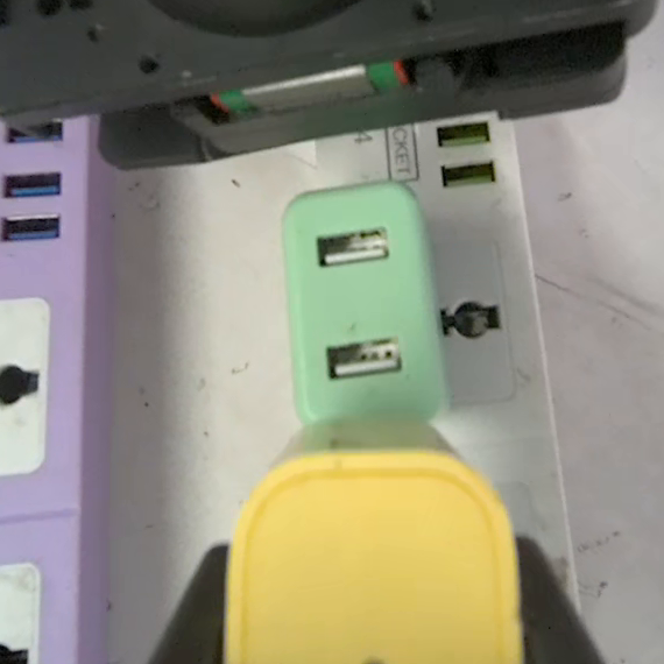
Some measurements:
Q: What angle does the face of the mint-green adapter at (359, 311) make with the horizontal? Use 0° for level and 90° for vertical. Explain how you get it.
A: Normal (right, down, forward): x=-0.02, y=-0.10, z=-0.99
Up: x=0.08, y=-0.12, z=-0.99
Result: 6°
